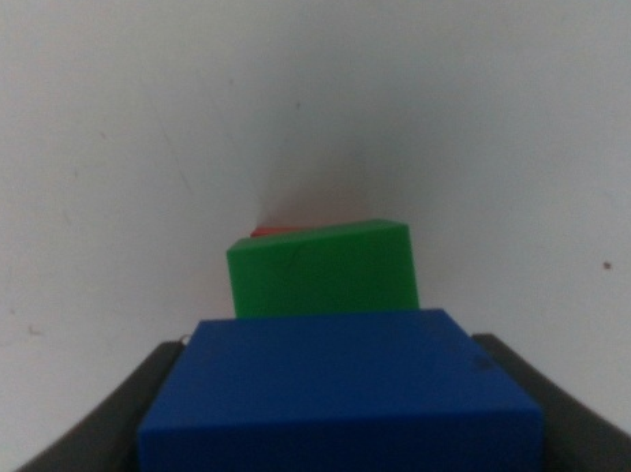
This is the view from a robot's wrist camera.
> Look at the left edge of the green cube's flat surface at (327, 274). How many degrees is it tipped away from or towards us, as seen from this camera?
5 degrees towards us
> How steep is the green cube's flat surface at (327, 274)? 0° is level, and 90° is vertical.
2 degrees
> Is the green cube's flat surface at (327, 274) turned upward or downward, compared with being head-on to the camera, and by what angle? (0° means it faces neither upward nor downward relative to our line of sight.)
6 degrees downward
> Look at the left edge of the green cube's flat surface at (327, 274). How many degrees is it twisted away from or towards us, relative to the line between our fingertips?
4 degrees towards us
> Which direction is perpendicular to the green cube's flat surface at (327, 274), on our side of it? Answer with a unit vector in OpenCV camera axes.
[0.07, 0.04, -1.00]
